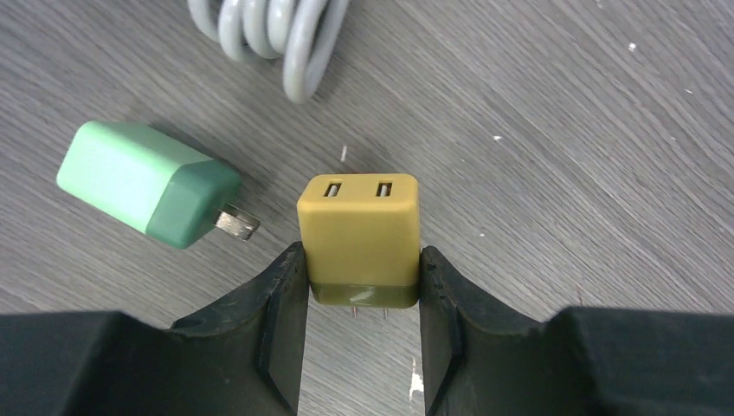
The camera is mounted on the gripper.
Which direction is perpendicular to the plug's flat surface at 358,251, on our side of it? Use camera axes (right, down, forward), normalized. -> x=-0.14, y=0.46, z=-0.88
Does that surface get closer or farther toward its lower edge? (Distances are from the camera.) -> Farther
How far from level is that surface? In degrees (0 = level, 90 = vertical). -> 22 degrees
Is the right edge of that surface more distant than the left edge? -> No
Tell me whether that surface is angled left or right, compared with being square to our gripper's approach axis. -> Left
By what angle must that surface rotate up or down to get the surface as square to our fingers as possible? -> Turn it down by 22 degrees
